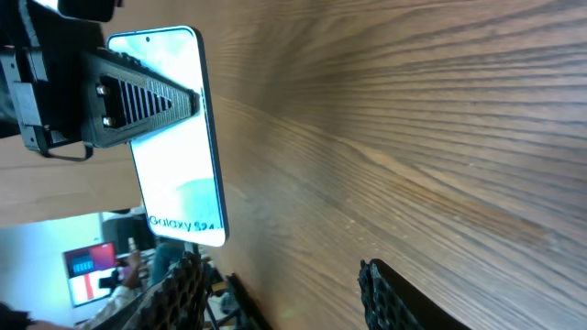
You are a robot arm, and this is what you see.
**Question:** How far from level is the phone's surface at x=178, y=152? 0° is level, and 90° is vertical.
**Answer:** 35°

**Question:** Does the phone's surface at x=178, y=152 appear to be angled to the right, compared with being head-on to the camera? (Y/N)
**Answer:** N

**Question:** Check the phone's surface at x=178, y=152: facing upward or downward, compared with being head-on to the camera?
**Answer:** down

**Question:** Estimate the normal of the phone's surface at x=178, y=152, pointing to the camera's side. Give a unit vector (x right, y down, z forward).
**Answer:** (-0.34, 0.31, -0.89)

